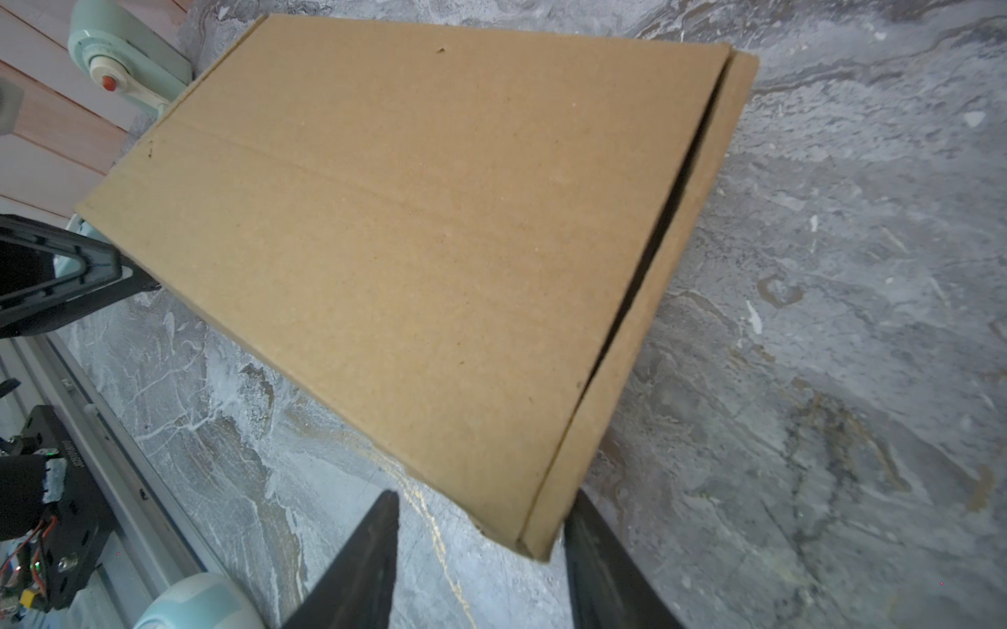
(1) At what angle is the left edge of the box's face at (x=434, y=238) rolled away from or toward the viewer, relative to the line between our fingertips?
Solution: 15° away from the viewer
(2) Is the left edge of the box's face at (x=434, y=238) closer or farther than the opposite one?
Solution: farther
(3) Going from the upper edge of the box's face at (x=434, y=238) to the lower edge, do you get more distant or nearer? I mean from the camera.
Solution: nearer
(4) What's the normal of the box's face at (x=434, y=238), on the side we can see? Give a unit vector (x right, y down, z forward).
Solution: x=-0.19, y=-0.38, z=-0.90
